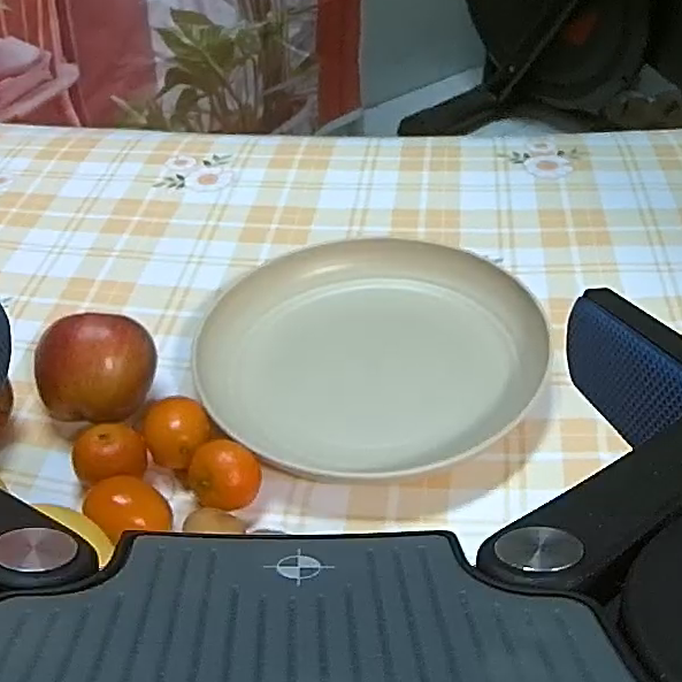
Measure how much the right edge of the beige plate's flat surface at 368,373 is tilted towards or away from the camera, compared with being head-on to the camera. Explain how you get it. Normal (right, down, forward): x=-0.05, y=-0.72, z=-0.70
Result: Towards by 2 deg
